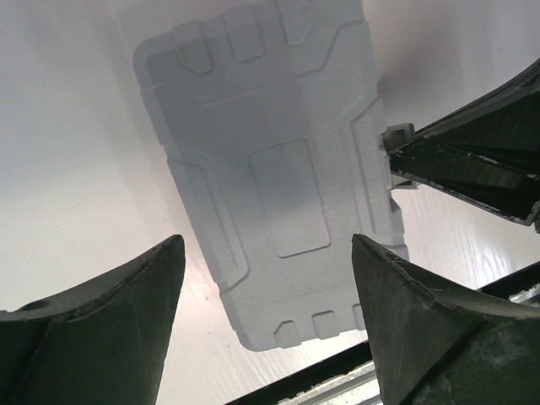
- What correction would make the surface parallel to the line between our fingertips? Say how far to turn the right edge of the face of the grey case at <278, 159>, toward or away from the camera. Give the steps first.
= Normal (right, down, forward): (0.00, 0.31, -0.95)
Line between the fingertips: (1.00, -0.01, -0.01)
Result: 0 deg
